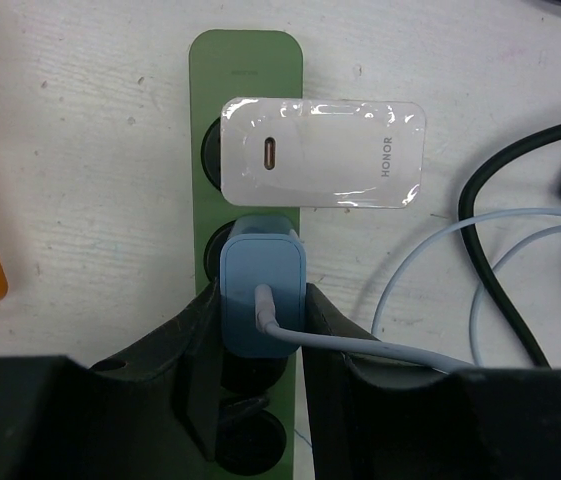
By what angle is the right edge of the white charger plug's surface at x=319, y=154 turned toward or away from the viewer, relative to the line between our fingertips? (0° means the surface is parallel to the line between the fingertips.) 0°
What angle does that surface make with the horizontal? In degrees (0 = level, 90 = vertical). 3°
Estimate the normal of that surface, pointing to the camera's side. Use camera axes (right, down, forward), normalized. x=0.03, y=0.18, z=-0.98
